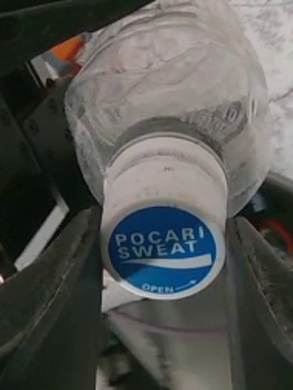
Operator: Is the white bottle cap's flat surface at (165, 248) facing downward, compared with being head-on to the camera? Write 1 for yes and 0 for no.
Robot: 1
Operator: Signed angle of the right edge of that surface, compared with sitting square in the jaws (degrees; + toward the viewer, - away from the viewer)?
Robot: 1
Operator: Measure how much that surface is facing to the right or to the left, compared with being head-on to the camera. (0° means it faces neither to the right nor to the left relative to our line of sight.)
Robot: left by 2°
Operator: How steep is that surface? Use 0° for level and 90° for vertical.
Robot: 58°
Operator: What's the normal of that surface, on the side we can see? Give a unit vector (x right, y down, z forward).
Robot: (-0.06, 0.44, -0.90)
